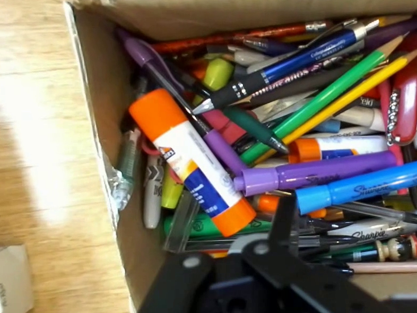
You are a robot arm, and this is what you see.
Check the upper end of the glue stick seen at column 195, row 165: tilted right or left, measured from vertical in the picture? left
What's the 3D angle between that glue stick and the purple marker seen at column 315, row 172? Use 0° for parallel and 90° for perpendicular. 65 degrees
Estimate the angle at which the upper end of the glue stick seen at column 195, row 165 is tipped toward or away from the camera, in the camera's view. 0 degrees
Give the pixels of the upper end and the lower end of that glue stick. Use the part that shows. column 144, row 95 and column 241, row 229
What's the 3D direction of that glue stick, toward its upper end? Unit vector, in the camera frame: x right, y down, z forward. x=-0.56, y=-0.83, z=0.00
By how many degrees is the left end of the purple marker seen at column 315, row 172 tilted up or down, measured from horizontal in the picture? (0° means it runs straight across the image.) 10 degrees down
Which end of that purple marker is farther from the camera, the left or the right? the right end
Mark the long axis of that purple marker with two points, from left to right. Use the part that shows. column 234, row 186 and column 395, row 159
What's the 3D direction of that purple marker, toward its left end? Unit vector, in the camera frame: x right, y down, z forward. x=-0.98, y=0.15, z=-0.10
